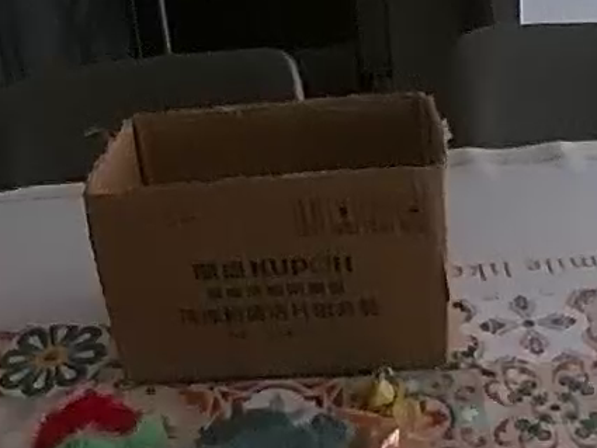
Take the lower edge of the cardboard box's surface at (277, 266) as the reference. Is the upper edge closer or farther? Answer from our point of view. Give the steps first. Normal (right, down, forward): x=-0.06, y=0.47, z=-0.88
Result: Closer
